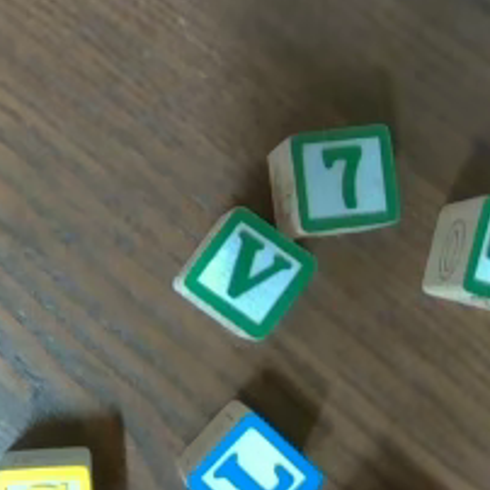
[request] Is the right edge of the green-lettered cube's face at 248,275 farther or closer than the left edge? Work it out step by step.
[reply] Normal (right, down, forward): x=0.17, y=-0.06, z=-0.98
Result: farther
